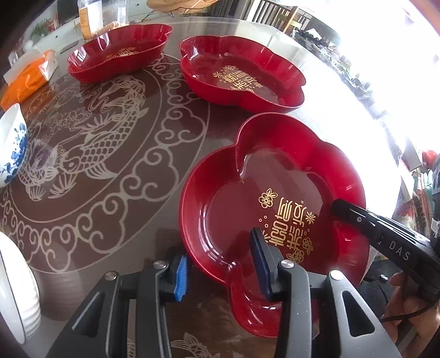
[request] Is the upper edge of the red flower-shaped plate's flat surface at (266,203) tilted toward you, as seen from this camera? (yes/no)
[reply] No
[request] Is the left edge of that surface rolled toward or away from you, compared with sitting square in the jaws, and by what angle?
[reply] 12° toward
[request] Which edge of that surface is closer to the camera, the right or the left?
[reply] Left
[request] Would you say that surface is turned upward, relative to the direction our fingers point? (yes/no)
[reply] Yes
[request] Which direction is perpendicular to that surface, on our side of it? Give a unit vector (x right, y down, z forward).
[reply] [0.20, -0.35, -0.92]
